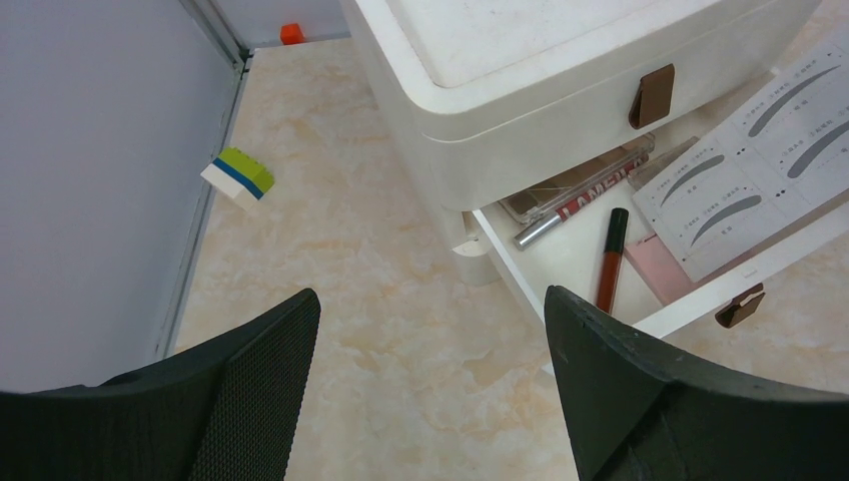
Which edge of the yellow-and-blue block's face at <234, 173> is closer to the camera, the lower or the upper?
lower
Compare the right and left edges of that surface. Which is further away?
left
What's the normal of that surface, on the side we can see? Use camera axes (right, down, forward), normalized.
x=-0.15, y=-0.41, z=-0.90
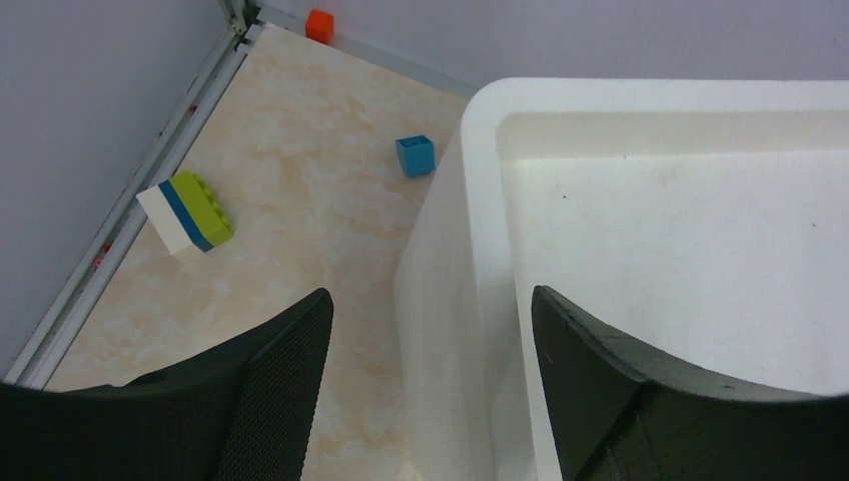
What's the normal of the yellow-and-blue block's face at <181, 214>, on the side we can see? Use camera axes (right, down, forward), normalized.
x=0.16, y=-0.28, z=-0.95
